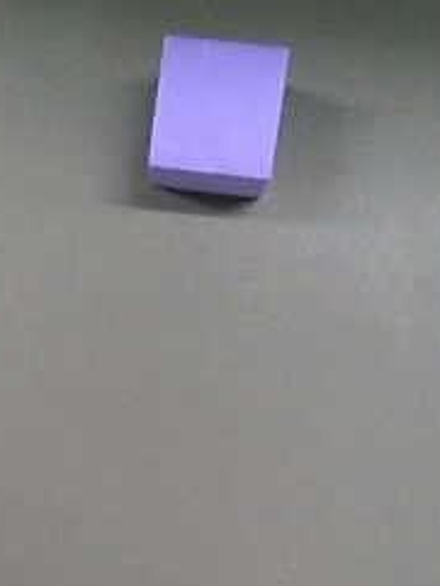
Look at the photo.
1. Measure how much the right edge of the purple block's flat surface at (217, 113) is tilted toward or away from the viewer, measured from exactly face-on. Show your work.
Normal (right, down, forward): (0.10, -0.01, -1.00)
Result: away from the viewer by 5 degrees
